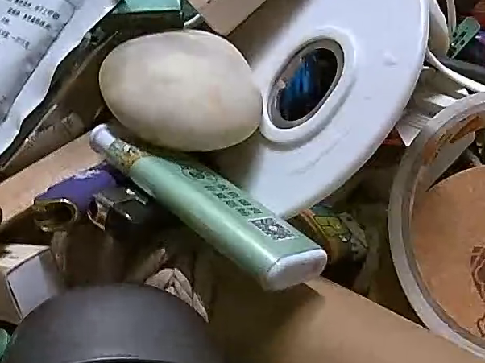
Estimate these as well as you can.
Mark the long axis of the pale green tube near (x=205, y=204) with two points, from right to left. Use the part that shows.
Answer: (x=314, y=282) and (x=93, y=130)
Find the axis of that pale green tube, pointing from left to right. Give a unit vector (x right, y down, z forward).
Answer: [0.73, 0.45, -0.51]
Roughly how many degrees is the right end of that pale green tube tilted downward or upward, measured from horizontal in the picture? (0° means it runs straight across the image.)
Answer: 35 deg down
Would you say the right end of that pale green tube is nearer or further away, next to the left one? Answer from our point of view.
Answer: nearer
